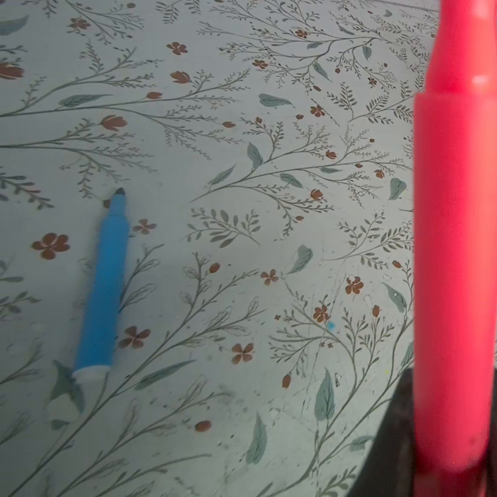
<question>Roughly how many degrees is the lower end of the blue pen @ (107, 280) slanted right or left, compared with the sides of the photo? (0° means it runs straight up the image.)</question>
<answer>left by 9 degrees</answer>
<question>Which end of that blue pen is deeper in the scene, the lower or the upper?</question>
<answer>upper</answer>
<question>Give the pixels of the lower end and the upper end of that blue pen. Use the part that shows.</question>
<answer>(91, 382) and (122, 188)</answer>
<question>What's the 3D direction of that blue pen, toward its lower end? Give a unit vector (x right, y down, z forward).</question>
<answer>x=0.06, y=0.89, z=-0.45</answer>
